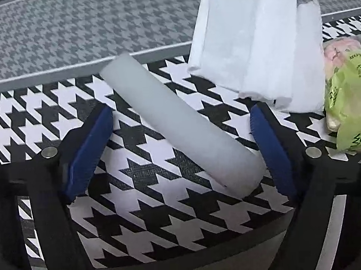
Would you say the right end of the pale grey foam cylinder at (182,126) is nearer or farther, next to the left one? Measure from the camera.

Nearer

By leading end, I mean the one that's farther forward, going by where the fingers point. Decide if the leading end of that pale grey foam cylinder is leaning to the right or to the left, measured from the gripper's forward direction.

Left

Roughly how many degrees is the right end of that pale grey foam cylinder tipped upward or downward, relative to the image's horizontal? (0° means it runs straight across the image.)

40 deg down

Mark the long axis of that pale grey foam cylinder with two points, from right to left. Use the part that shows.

(258,185) and (110,60)

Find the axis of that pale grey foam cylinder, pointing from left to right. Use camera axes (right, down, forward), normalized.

x=0.74, y=0.65, z=-0.17

